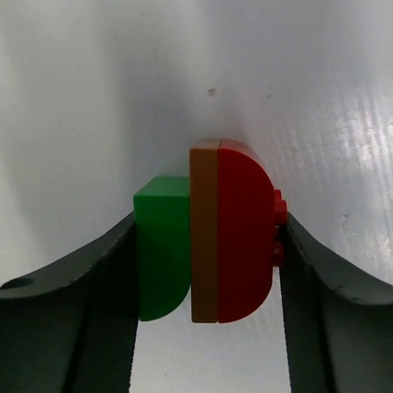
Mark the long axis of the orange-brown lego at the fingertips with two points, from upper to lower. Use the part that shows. (204,138) and (204,322)
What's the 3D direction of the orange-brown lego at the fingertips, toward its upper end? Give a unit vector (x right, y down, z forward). x=-0.01, y=-0.97, z=-0.26
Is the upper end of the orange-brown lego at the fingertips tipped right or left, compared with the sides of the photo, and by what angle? 0 degrees
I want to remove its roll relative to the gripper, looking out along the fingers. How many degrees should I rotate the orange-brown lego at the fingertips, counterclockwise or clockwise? 0 degrees
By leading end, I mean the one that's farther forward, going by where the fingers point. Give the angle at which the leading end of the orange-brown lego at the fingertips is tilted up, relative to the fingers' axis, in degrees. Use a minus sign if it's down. 51
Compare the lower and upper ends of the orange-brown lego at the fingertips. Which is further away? the lower end
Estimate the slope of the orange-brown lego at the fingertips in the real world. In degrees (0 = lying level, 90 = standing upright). 0 degrees
